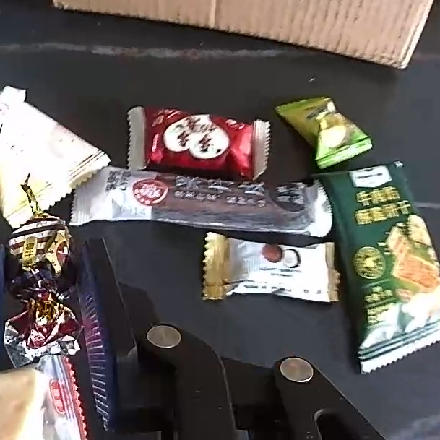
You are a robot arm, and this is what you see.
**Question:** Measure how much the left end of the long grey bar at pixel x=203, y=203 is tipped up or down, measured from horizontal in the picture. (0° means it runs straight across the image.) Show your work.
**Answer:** Ends: left x=73, y=187; right x=331, y=216
Result: 6 deg up.

